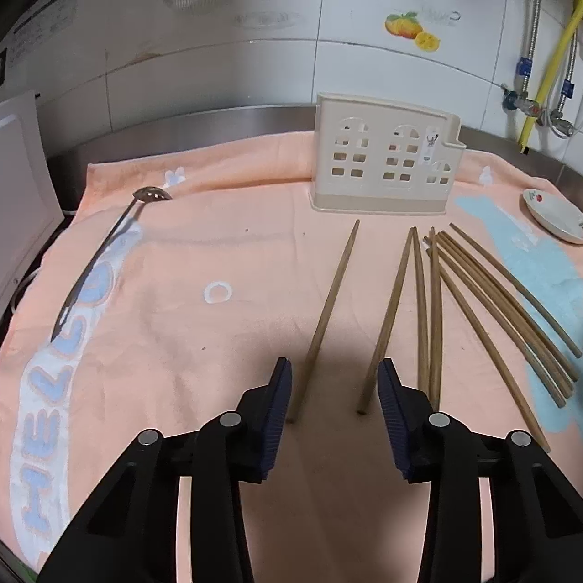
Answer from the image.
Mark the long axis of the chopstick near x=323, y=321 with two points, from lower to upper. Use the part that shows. x=289, y=423 and x=358, y=219
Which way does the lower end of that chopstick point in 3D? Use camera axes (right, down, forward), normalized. (-0.33, 0.68, -0.65)
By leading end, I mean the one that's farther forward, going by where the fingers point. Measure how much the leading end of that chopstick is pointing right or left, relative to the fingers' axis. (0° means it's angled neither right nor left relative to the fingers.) 15 degrees right
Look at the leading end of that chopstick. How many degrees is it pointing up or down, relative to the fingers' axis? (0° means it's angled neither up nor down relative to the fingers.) 30 degrees up
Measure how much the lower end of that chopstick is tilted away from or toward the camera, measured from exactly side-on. 45 degrees toward
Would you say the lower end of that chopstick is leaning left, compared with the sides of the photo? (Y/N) Y
